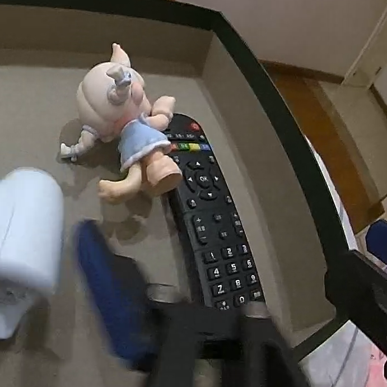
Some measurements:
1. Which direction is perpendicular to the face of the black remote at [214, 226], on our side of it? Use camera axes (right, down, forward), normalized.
x=0.51, y=-0.52, z=-0.69
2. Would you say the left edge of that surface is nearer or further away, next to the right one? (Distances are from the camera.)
nearer
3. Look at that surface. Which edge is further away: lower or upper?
the upper edge
